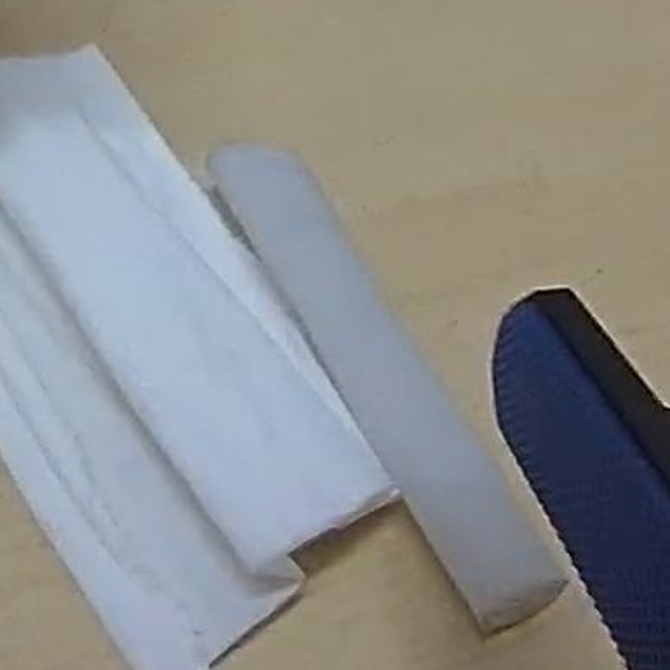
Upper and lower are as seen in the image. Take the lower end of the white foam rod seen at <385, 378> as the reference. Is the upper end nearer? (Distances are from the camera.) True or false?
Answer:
false
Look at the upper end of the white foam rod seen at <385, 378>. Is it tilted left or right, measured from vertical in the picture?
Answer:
left
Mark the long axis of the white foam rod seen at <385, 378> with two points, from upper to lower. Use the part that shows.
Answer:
<233, 140> and <532, 615>
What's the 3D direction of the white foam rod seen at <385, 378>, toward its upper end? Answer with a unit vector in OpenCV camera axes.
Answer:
[-0.48, -0.77, 0.43]
